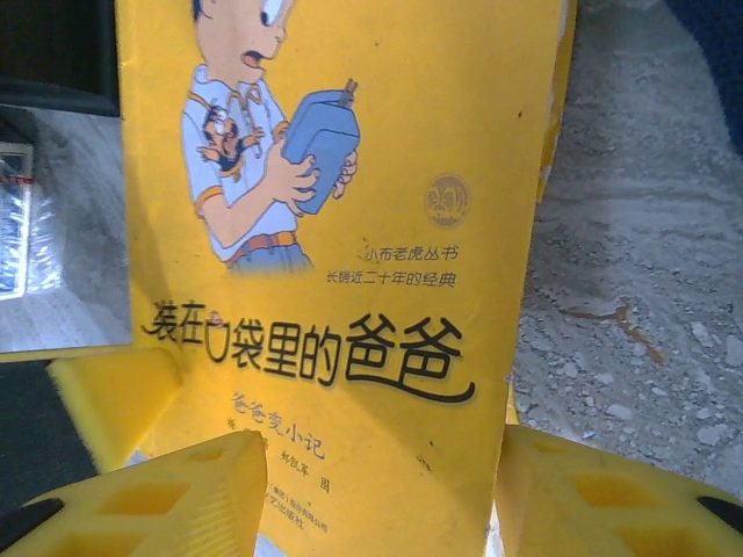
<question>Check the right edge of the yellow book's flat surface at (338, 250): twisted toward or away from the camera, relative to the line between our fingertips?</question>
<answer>toward the camera</answer>
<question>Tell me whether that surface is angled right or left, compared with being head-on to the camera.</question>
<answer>left</answer>
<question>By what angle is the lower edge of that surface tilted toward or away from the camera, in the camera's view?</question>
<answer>away from the camera by 4°</answer>
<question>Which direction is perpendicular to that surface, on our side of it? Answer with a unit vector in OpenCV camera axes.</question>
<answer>x=-0.57, y=0.10, z=-0.81</answer>
